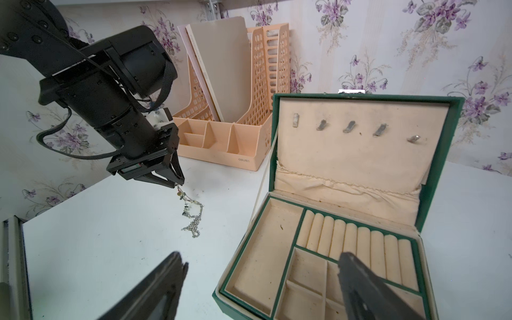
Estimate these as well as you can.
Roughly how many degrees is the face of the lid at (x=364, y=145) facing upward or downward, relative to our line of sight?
downward by 11°
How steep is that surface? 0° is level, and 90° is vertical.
69°
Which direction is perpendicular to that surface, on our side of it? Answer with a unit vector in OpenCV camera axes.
[-0.46, 0.25, -0.85]
